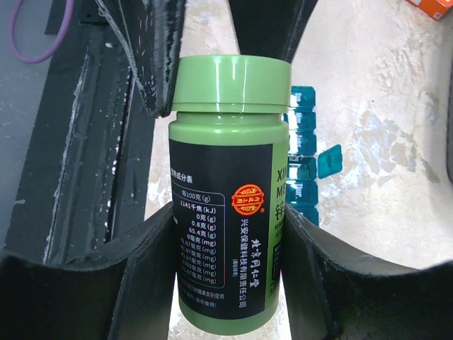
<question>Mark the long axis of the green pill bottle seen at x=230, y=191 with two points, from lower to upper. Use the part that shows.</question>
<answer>x=228, y=335 and x=232, y=55</answer>
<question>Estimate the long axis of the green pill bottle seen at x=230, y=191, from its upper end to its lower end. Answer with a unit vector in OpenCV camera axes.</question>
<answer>[-0.01, 0.98, 0.22]</answer>
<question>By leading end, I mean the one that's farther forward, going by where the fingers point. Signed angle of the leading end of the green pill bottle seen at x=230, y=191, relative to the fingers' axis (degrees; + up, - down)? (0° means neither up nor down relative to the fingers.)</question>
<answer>53</answer>
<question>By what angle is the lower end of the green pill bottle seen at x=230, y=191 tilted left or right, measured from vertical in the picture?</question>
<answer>1 degree left</answer>
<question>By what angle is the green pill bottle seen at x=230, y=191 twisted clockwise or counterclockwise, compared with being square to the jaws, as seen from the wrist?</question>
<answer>1 degree clockwise</answer>
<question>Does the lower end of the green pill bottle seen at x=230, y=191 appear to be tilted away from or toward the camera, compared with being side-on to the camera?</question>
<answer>away from the camera</answer>
